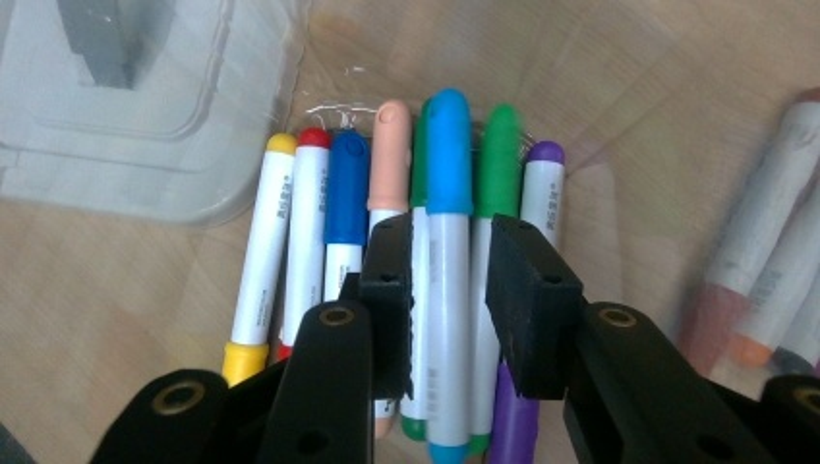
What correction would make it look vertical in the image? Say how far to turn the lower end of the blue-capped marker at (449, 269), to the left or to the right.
turn it to the right by 1°

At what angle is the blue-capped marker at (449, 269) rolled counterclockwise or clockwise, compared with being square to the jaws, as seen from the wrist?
clockwise by 1°

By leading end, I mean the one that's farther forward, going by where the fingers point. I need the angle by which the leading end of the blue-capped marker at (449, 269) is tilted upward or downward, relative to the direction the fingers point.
upward by 69°

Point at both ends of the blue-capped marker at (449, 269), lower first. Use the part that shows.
(445, 463) and (451, 89)

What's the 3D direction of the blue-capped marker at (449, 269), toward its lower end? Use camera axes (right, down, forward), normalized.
[-0.02, 1.00, -0.05]

